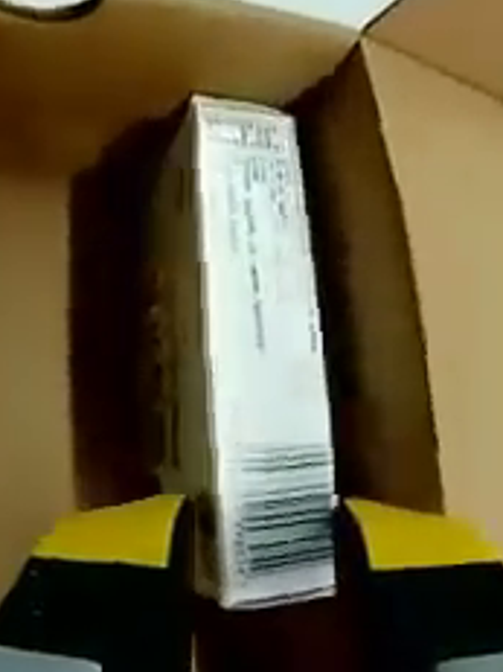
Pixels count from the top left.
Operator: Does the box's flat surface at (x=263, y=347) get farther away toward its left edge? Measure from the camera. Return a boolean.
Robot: false
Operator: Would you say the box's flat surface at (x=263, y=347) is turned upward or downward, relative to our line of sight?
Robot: up
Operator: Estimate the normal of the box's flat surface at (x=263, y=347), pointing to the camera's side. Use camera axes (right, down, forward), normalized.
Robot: (0.38, -0.21, -0.90)
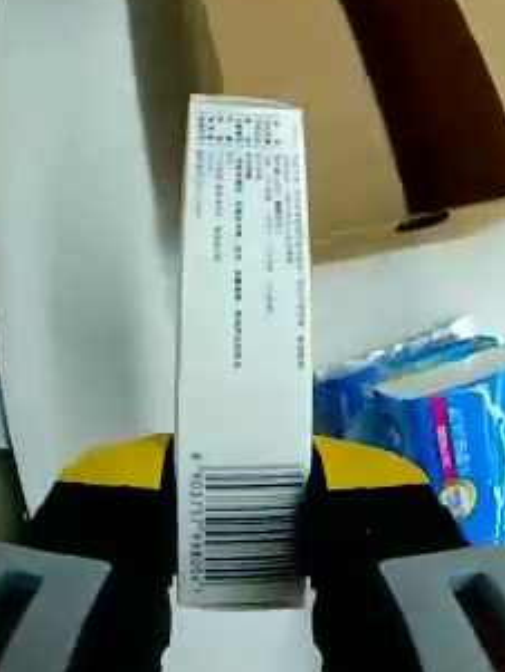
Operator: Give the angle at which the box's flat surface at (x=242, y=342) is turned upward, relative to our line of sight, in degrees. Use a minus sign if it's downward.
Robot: 3
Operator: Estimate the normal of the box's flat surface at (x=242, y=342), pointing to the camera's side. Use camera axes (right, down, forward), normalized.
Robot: (0.13, -0.07, -0.99)
